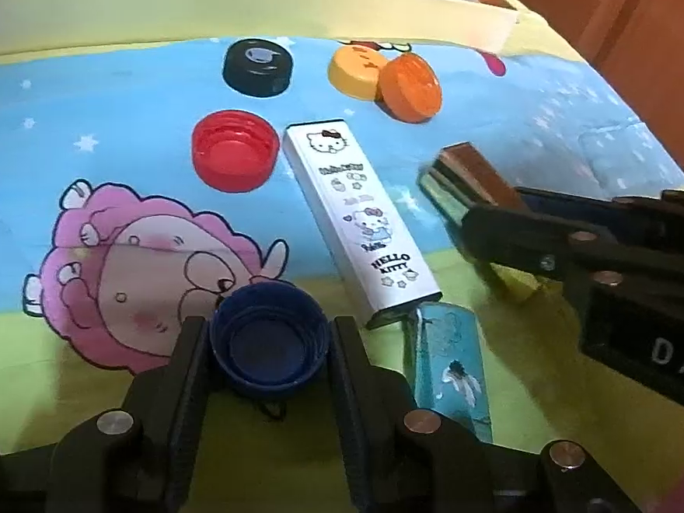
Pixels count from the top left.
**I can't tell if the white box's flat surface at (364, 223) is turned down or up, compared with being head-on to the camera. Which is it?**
up

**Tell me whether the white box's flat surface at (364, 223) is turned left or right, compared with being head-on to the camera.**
right

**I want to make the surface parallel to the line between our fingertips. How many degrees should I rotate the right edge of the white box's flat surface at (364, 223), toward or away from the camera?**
turn it toward the camera by 7°

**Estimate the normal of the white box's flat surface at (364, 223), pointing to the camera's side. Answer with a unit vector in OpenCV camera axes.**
(0.25, -0.53, -0.81)

